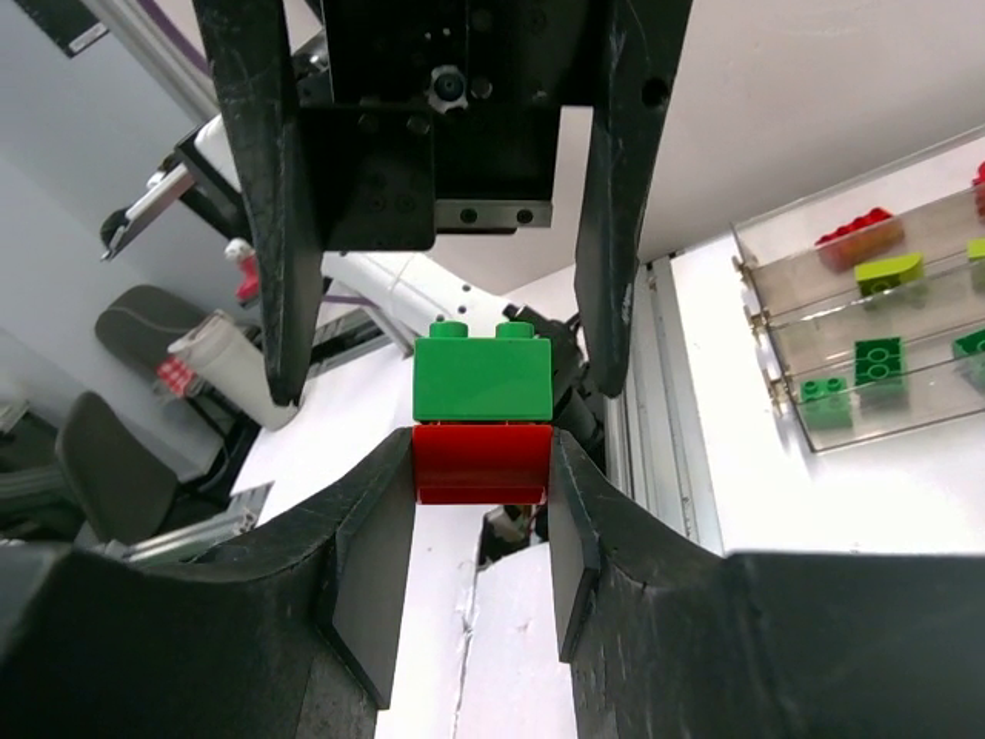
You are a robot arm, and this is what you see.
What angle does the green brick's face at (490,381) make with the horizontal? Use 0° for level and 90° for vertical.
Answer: 56 degrees.
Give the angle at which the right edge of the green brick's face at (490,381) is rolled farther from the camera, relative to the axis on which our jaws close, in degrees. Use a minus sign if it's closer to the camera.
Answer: 4
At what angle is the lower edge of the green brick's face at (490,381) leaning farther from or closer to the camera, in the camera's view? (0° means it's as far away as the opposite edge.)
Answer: Closer by 2 degrees.
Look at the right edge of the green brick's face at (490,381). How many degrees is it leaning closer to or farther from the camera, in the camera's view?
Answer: Farther by 2 degrees.
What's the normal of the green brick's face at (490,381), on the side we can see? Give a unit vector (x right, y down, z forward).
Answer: x=0.05, y=-0.05, z=-1.00
